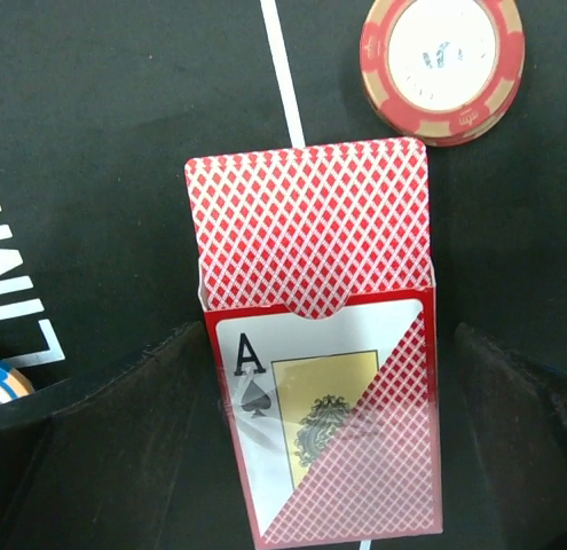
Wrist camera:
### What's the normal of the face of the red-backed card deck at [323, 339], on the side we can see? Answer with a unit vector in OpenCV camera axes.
x=-0.08, y=0.29, z=-0.95

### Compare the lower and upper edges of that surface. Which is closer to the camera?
Upper

